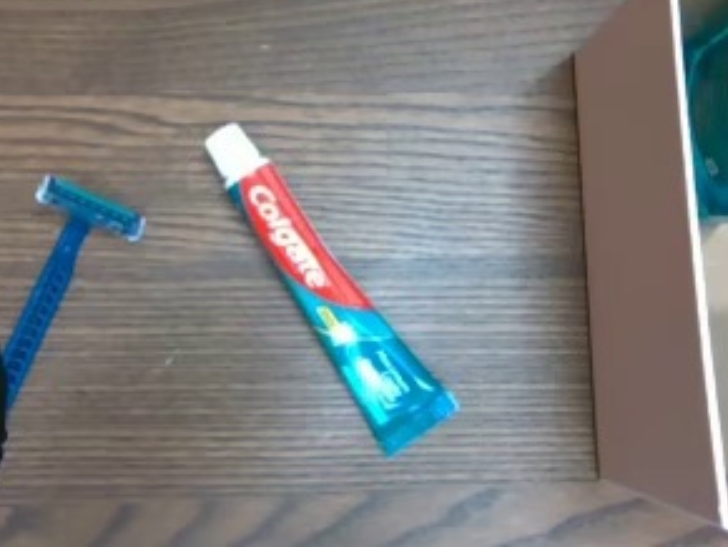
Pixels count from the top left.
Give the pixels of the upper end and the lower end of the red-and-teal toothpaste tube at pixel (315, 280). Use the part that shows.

(216, 131) and (421, 438)

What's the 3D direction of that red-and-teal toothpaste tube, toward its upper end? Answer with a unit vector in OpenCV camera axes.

(-0.57, -0.82, -0.08)

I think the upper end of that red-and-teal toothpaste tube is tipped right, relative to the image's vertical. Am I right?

Nope

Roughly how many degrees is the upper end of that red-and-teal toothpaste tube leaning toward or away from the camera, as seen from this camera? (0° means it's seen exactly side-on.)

3° toward

